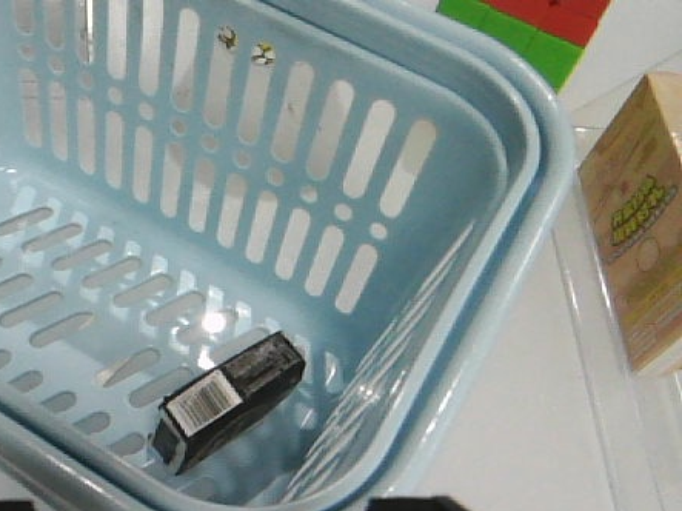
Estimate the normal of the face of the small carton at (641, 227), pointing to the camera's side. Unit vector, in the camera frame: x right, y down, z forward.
(-0.97, -0.09, -0.22)
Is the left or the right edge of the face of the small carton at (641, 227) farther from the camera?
the left edge
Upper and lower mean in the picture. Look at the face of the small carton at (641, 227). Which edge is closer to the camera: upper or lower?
the lower edge
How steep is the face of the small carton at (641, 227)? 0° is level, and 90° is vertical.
88°
